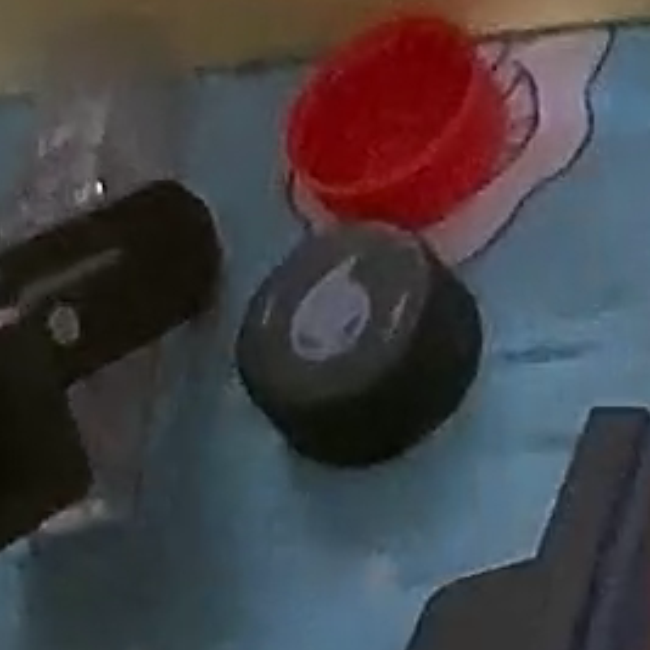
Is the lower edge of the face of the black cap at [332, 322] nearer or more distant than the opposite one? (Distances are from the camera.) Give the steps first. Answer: Normal (right, down, forward): [-0.52, -0.51, -0.69]
Result: nearer
